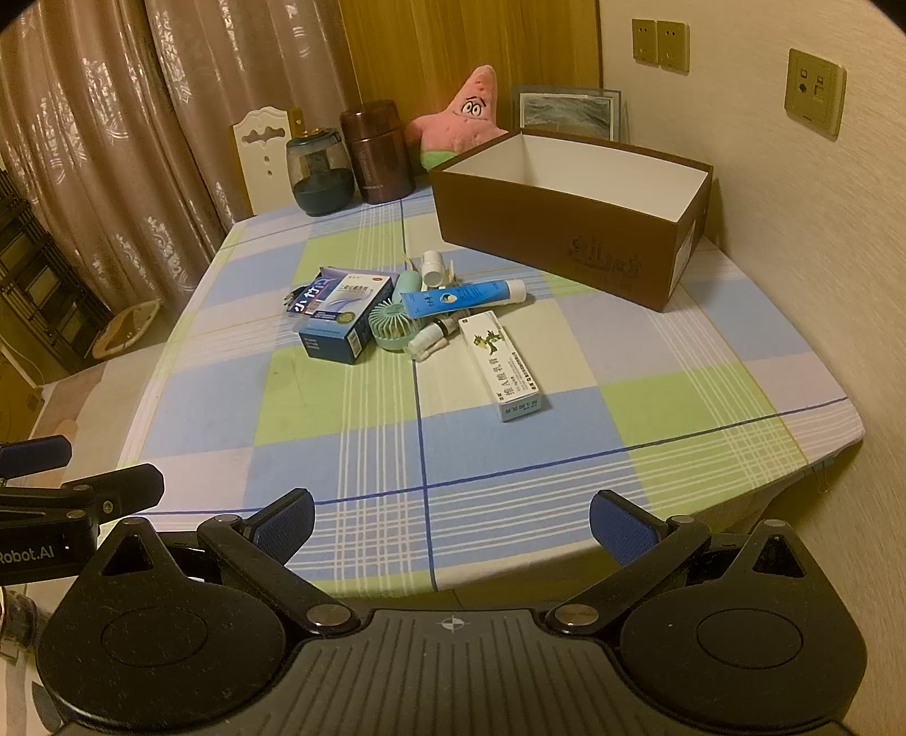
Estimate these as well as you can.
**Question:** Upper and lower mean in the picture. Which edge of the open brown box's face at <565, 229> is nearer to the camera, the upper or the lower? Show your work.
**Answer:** Normal (right, down, forward): [-0.62, 0.64, -0.46]
Result: Upper.

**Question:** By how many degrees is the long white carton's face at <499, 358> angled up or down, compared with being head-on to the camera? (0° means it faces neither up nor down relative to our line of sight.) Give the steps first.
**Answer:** Normal (right, down, forward): [-0.14, -0.69, -0.71]
Result: 45° up.

